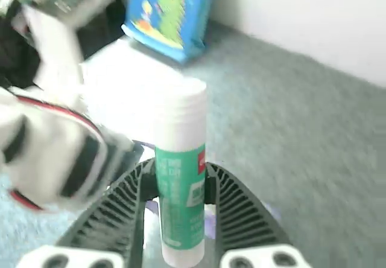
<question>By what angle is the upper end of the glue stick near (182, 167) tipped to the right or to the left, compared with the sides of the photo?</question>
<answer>1 deg to the left</answer>
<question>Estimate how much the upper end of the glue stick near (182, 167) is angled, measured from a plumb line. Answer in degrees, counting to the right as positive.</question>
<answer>19</answer>
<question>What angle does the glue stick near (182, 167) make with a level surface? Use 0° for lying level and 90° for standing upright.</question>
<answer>63 deg</answer>
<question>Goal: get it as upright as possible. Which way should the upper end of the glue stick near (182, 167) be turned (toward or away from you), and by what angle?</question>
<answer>Turn it 20 deg toward me</answer>
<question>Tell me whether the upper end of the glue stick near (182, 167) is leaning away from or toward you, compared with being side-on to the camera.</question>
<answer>Toward me</answer>
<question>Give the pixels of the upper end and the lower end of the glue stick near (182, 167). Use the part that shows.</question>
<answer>(180, 77) and (184, 267)</answer>
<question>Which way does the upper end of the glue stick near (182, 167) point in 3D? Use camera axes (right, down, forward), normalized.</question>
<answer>(0.00, -0.89, -0.46)</answer>
